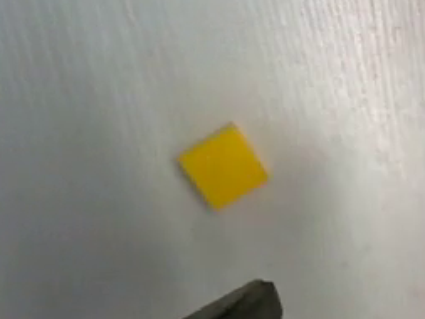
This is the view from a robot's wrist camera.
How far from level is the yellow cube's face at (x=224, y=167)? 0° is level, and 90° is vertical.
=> 2°
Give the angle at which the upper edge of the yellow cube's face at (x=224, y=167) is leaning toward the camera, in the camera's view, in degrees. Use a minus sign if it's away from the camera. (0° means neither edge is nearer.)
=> 5
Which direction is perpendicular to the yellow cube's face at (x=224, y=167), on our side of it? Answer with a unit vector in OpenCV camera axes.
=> x=0.00, y=0.08, z=-1.00
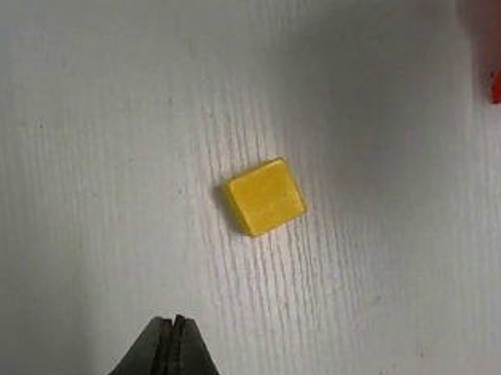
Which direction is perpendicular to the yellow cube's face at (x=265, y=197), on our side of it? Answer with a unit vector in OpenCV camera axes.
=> x=0.19, y=-0.06, z=-0.98
